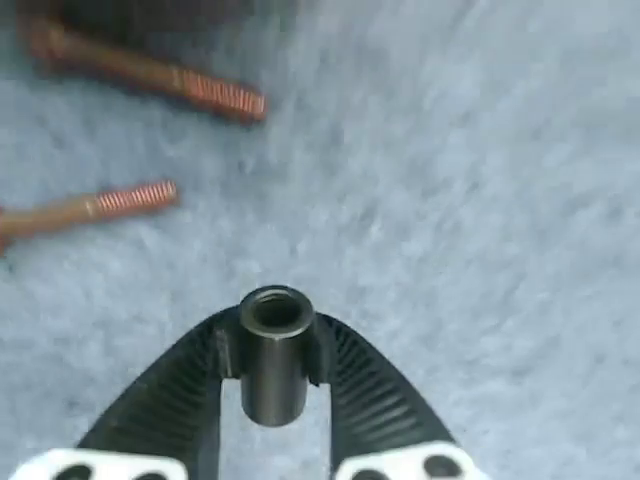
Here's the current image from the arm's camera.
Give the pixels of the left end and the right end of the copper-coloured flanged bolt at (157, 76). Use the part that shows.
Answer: (27, 35) and (266, 111)
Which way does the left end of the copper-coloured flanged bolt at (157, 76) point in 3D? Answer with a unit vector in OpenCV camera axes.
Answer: (-0.95, -0.26, -0.19)
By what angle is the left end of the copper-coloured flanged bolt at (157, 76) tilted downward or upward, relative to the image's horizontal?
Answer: 18° up
